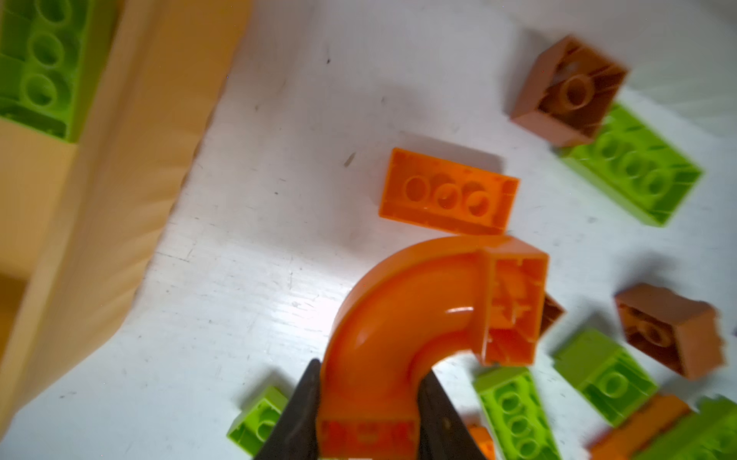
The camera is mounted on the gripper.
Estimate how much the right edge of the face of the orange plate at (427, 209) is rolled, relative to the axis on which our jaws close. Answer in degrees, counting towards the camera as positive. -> -2
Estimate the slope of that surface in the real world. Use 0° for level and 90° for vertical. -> 3°
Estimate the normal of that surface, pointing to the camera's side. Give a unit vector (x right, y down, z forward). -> [0.05, 0.14, -0.99]
